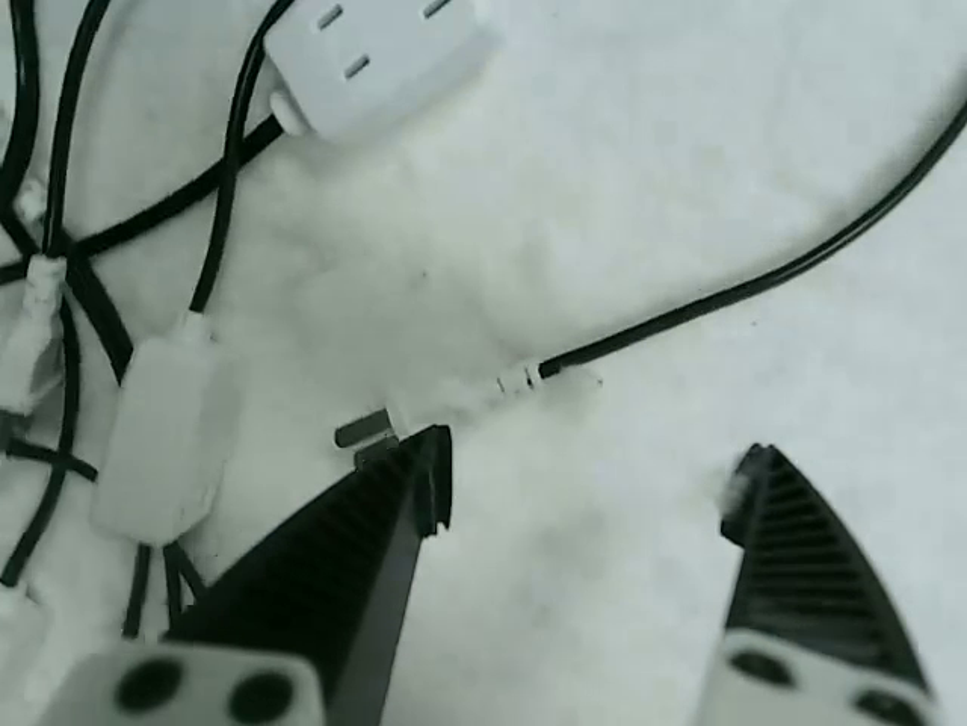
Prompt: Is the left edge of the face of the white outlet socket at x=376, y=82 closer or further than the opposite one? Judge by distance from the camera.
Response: Further.

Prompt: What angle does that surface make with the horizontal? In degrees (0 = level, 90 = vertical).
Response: 8 degrees.

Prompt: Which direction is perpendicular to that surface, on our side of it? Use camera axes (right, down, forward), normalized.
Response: (-0.19, 0.28, -0.94)

